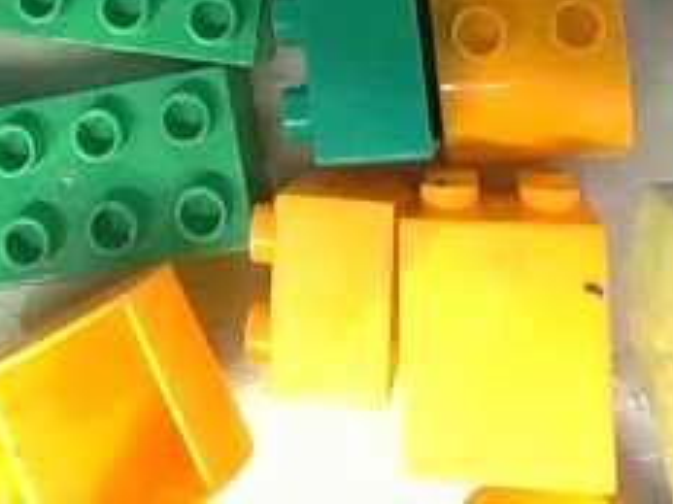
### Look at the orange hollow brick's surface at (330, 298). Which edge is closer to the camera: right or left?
right

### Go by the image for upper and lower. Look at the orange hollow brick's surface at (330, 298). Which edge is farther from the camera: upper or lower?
lower

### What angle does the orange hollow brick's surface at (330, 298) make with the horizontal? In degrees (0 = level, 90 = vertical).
1°

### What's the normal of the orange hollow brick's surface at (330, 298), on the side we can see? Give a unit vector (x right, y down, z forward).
(-0.13, 0.21, -0.97)

